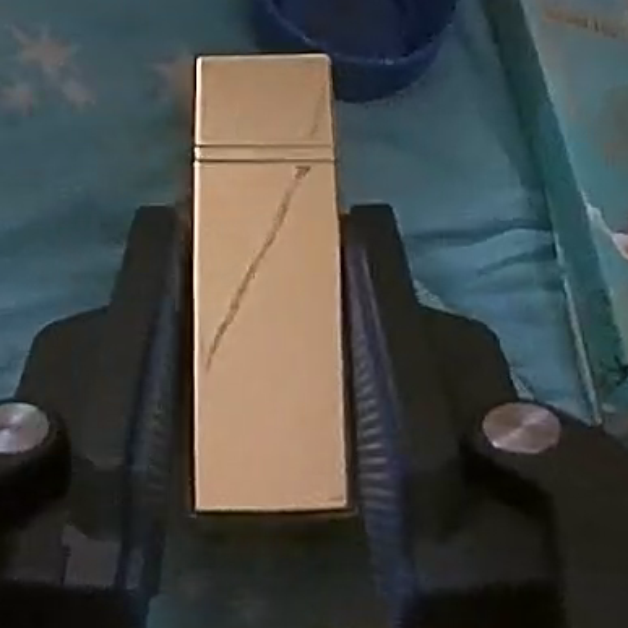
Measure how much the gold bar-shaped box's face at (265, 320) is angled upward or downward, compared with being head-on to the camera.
up by 17 deg
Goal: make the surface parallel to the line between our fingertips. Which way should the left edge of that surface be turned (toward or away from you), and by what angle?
turn it toward me by 1 deg
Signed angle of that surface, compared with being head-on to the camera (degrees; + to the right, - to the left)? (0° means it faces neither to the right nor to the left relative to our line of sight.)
0
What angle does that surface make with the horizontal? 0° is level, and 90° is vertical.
7 deg
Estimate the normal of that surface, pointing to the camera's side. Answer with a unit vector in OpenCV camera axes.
x=0.04, y=-0.30, z=-0.95
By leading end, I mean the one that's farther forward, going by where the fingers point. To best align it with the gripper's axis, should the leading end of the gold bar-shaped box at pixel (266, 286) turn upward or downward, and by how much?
turn it down by 38 deg
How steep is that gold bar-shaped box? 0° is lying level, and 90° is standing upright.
1 deg
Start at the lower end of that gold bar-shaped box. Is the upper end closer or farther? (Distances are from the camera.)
farther
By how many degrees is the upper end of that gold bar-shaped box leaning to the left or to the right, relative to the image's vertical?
0 deg
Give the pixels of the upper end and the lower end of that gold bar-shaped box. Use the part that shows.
(267, 55) and (264, 516)
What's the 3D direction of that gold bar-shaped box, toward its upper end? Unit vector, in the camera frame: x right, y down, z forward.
x=-0.02, y=-0.96, z=0.30
